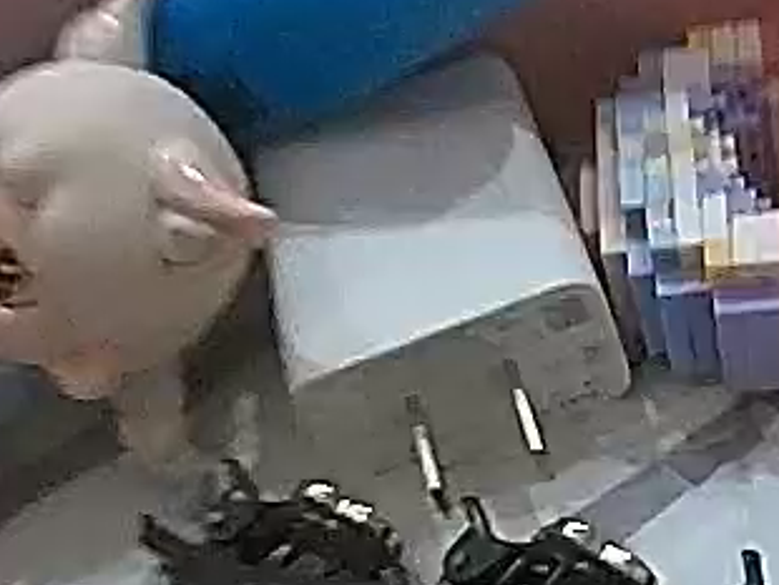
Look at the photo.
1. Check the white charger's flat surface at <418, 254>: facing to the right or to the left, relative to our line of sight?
To the left.
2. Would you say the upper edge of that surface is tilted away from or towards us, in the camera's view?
Away from us.
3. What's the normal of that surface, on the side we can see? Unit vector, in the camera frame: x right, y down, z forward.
[-0.28, -0.65, -0.71]
